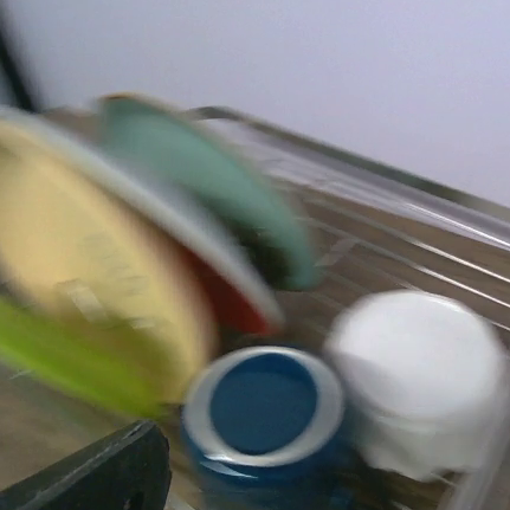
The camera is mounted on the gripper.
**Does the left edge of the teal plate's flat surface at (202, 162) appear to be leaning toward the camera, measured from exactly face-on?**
no

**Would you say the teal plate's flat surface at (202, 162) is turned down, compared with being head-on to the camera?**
yes

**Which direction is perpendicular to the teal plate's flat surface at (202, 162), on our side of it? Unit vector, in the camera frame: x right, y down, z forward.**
(-0.63, 0.53, -0.57)

